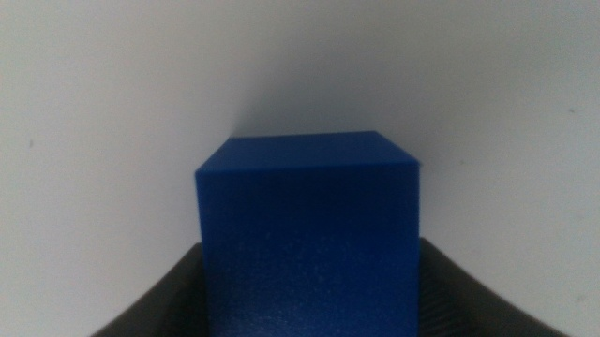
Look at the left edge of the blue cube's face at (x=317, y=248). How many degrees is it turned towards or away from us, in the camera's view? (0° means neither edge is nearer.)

Towards us by 3°.

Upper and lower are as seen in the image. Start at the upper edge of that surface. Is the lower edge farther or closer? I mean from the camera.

Farther.

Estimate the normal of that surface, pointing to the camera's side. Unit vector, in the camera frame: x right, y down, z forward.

x=0.01, y=0.13, z=-0.99

